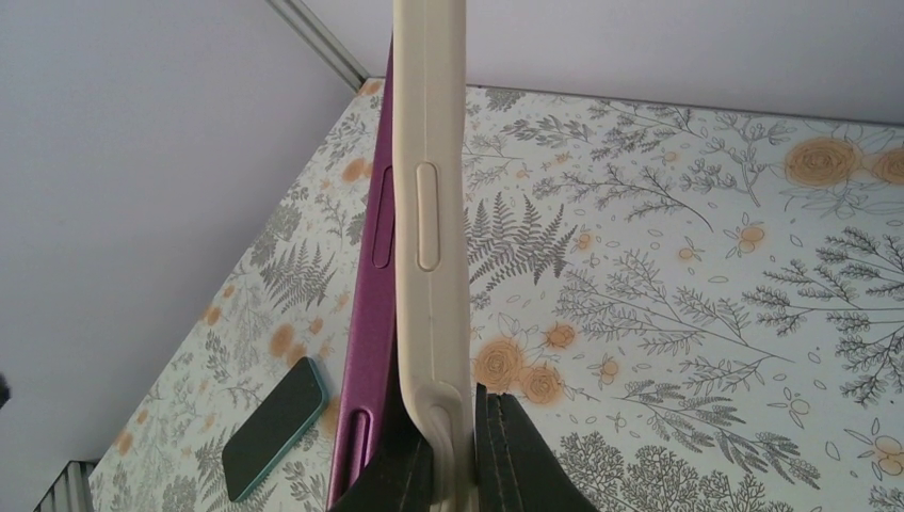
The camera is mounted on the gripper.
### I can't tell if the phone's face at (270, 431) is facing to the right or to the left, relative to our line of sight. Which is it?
left

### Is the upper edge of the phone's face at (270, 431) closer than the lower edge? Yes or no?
no

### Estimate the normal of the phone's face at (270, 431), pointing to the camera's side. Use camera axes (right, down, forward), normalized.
(-0.55, -0.44, -0.72)

